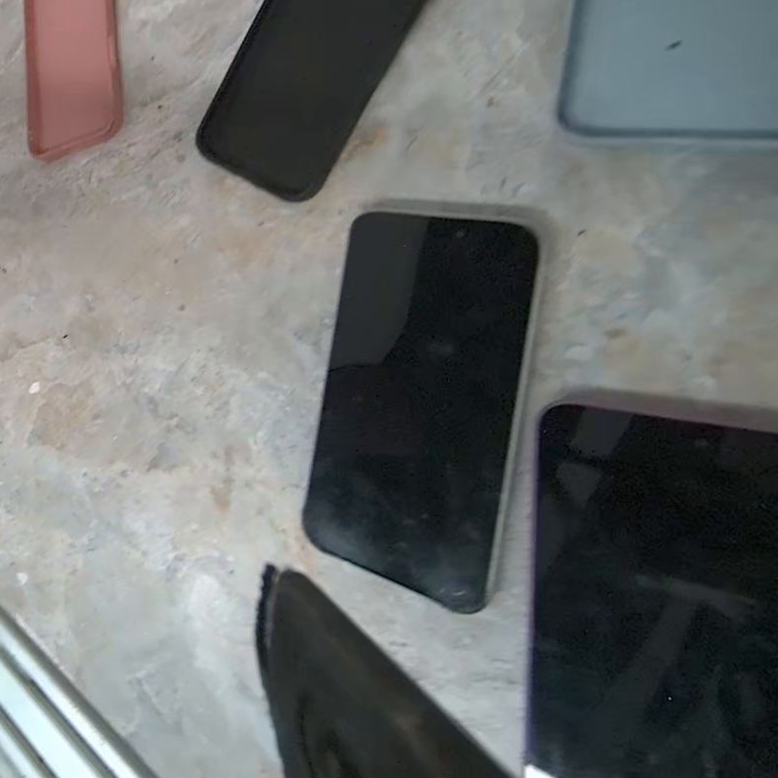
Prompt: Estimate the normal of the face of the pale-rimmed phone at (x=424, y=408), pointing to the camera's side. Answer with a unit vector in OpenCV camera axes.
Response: (-0.28, 0.01, -0.96)

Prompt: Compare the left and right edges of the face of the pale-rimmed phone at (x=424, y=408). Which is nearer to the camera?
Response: the right edge

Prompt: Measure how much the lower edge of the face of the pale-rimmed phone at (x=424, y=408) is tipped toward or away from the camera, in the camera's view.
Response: away from the camera by 1 degree

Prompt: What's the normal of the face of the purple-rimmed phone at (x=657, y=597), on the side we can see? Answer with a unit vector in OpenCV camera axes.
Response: (-0.28, 0.01, -0.96)

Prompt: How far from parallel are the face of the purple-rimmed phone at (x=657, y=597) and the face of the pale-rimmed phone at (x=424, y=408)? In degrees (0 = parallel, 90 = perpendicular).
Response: 0 degrees

